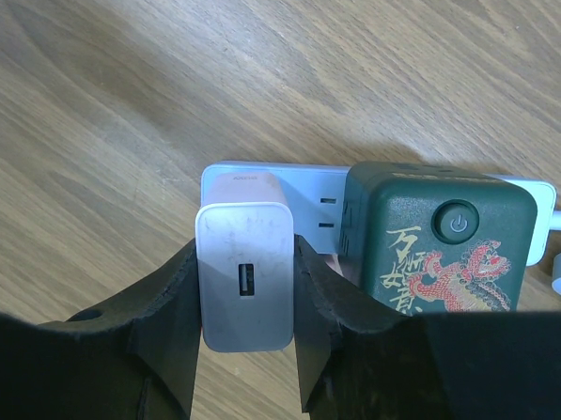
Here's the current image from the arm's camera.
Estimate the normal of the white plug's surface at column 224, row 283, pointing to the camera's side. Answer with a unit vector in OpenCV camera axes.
x=0.08, y=0.20, z=-0.98
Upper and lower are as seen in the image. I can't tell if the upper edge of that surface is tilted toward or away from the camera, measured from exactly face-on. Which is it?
Toward
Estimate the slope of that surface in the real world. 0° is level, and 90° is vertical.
7°
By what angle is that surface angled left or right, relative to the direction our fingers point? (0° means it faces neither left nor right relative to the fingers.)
3° right
